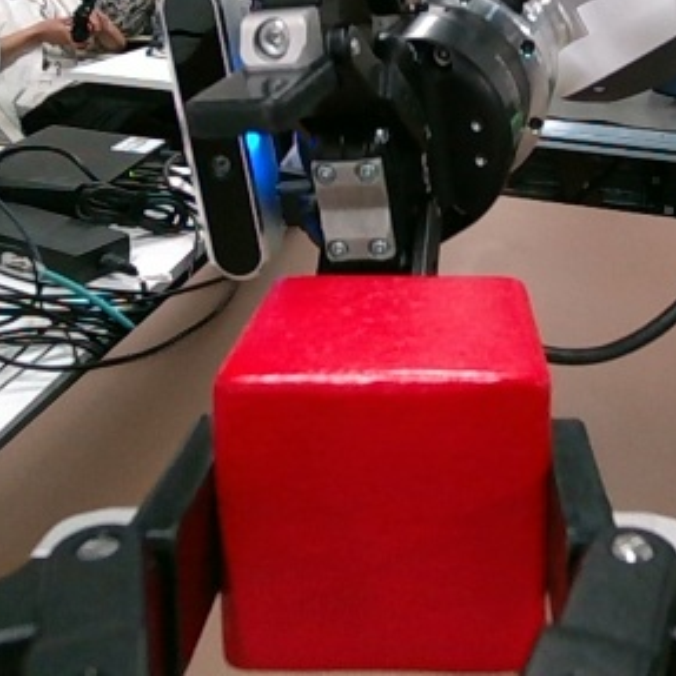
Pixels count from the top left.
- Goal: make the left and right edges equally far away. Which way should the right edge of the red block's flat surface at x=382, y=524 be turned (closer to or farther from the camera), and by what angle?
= turn it 4 deg farther from the camera
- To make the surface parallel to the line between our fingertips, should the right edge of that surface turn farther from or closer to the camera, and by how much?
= 0 deg
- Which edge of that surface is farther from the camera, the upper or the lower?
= lower
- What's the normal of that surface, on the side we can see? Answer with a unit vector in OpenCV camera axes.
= [-0.11, 0.30, -0.95]
